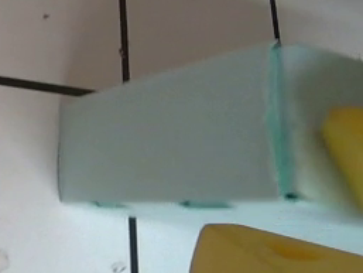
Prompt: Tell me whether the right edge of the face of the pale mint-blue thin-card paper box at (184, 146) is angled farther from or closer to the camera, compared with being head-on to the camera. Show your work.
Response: Normal (right, down, forward): x=-0.74, y=-0.12, z=-0.66
Result: closer to the camera

